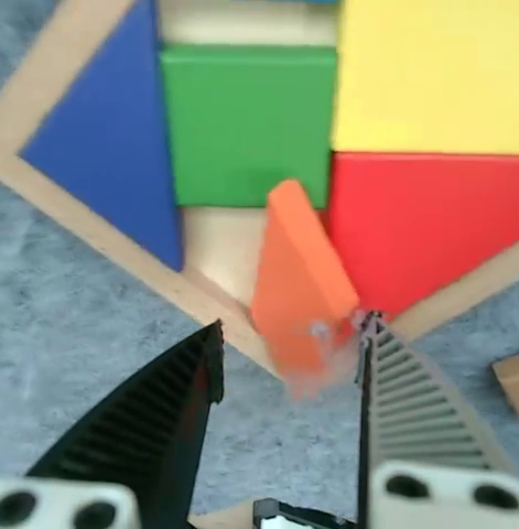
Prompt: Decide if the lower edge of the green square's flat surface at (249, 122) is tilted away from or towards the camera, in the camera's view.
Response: Away.

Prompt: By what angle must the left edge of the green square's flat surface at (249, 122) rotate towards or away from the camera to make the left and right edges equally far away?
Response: Turn it 4 deg towards the camera.

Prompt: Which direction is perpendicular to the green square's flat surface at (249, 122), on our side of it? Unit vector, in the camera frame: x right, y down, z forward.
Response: [-0.04, 0.61, -0.79]

